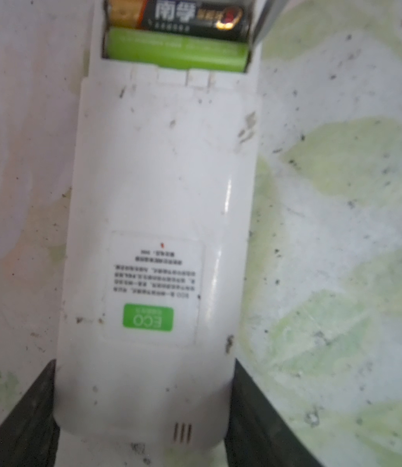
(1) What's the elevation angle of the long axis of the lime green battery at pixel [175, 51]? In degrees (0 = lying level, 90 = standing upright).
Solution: 14 degrees
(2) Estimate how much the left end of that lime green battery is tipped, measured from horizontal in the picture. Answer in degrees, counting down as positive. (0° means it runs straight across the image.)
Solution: -8
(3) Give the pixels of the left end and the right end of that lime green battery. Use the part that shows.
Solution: [105, 40] and [247, 61]
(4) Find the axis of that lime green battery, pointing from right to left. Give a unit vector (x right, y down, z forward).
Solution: (-0.97, -0.14, -0.21)
